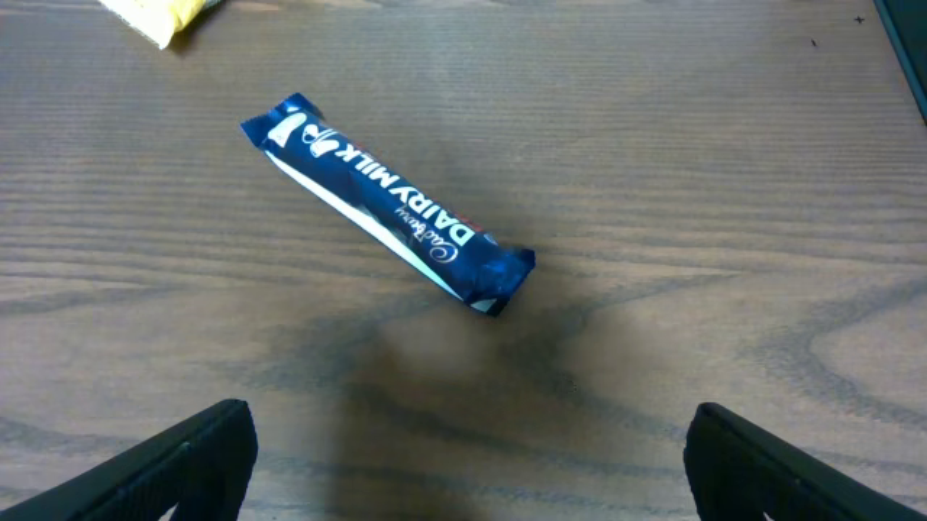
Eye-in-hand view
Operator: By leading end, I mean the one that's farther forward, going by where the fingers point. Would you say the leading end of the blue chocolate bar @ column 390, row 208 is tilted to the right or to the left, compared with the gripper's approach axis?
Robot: To the left.
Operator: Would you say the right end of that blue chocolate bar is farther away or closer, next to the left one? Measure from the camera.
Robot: Closer.
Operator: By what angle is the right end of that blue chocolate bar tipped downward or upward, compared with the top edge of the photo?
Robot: 37° downward.
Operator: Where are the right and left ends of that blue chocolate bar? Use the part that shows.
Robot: column 511, row 298 and column 254, row 106
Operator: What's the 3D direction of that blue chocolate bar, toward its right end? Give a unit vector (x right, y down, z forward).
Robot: (0.78, 0.58, -0.24)
